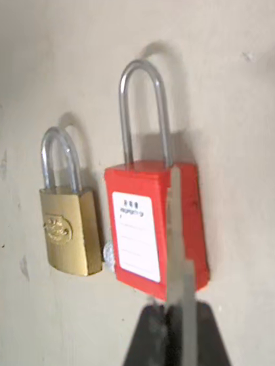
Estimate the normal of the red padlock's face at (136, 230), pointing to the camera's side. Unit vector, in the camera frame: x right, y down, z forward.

[-0.80, 0.20, -0.56]

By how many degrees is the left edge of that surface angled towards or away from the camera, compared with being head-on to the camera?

56 deg away

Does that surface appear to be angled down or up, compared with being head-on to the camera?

Down

